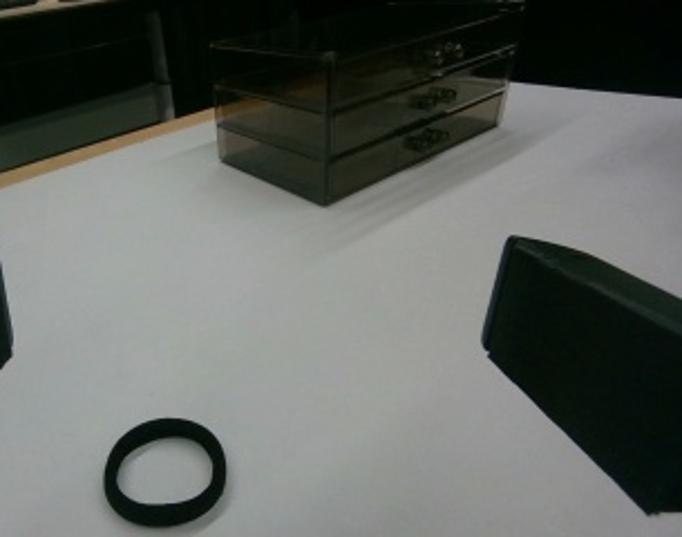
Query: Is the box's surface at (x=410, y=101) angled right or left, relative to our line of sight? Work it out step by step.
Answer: Normal (right, down, forward): [0.74, 0.39, -0.55]
Result: Right
